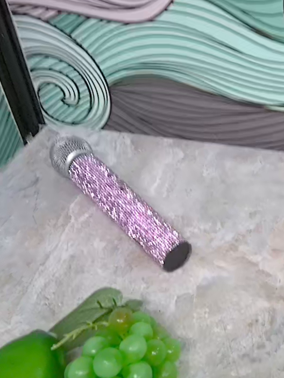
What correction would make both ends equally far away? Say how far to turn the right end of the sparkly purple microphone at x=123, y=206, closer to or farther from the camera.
Turn it farther from the camera by 46°
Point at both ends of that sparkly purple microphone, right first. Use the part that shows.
x=182, y=264 and x=54, y=140
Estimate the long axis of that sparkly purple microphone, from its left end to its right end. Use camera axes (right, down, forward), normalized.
(0.54, 0.47, -0.69)
